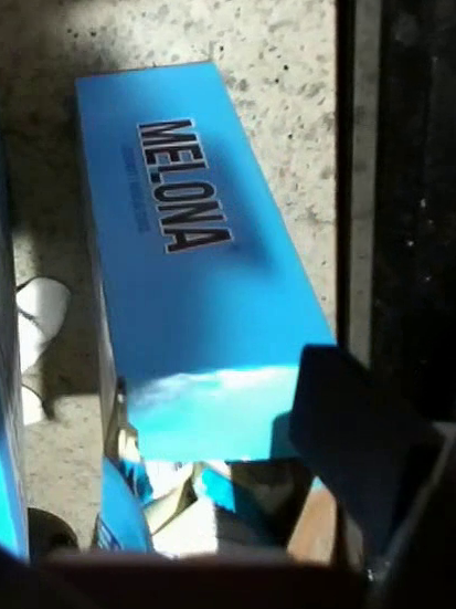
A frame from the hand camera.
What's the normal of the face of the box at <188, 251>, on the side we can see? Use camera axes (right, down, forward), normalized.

(0.04, -0.75, -0.66)

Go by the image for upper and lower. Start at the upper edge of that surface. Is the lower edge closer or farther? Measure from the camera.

closer

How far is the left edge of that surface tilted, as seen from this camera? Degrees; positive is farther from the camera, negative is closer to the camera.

-1

